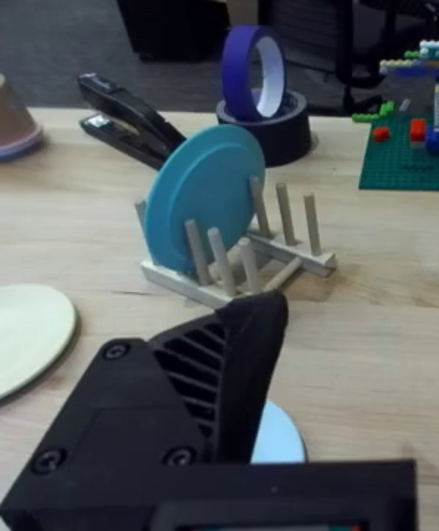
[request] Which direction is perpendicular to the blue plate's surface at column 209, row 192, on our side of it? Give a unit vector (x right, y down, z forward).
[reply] [0.70, 0.43, -0.57]
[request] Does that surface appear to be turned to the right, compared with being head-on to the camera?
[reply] yes
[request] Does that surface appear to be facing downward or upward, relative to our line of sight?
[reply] down
